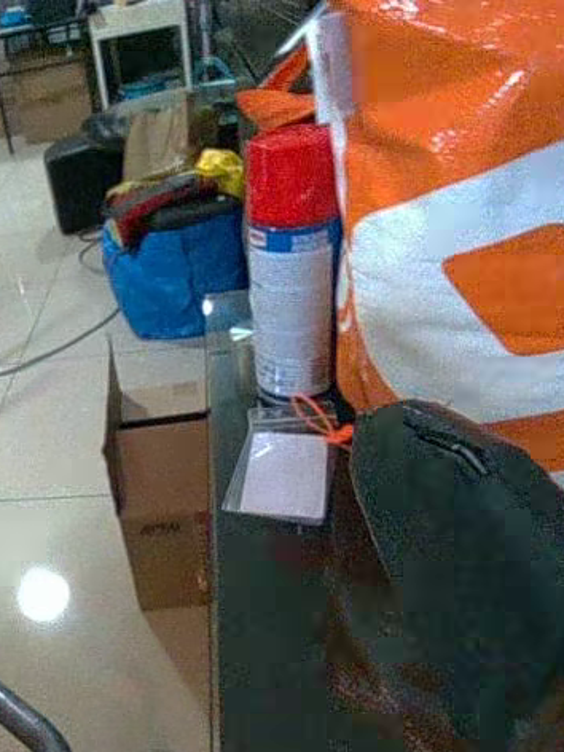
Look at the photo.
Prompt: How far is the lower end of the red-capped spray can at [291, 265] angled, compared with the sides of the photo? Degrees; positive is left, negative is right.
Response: -3

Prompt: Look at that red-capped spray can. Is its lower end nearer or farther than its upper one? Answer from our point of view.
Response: Farther

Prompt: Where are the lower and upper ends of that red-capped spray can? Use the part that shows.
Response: [298, 397] and [283, 126]

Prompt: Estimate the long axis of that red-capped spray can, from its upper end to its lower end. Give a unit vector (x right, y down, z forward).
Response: [0.05, 0.86, 0.50]

